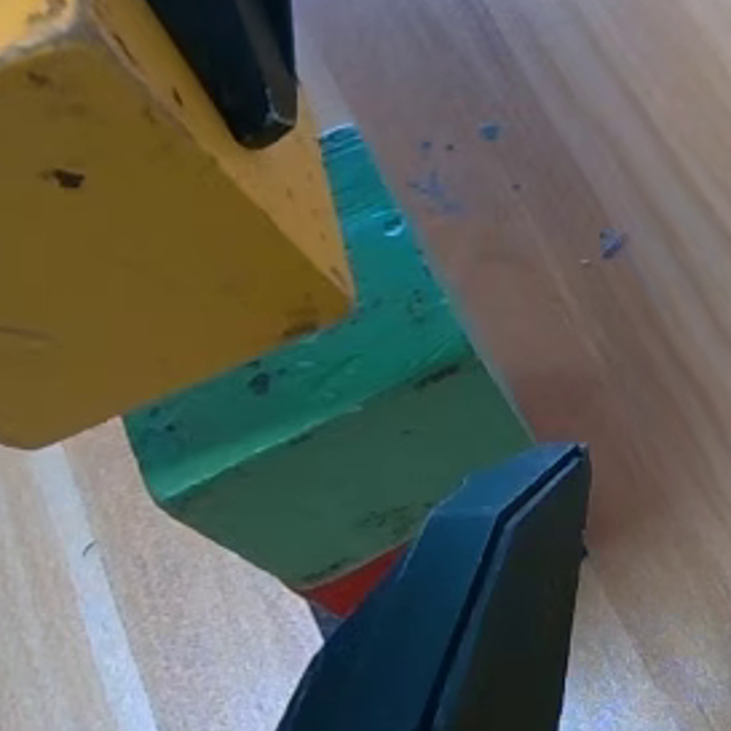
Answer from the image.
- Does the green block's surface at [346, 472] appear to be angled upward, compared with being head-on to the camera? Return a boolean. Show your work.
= Normal (right, down, forward): x=0.30, y=0.76, z=-0.57
Result: false
